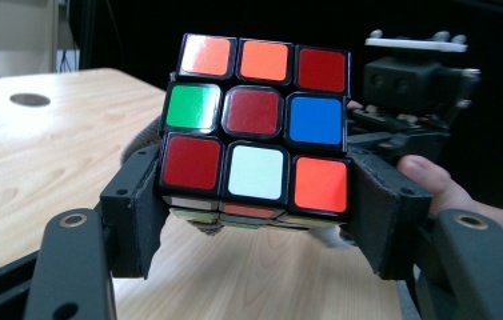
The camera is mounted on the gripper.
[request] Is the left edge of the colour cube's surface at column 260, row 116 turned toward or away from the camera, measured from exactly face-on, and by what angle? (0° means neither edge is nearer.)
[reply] toward by 5°
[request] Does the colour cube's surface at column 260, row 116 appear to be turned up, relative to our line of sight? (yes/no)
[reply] yes
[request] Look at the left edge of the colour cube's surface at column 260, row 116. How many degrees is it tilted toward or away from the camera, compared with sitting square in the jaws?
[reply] away by 3°
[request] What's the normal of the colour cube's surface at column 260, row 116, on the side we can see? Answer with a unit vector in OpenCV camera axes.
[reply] x=0.05, y=-0.27, z=-0.96
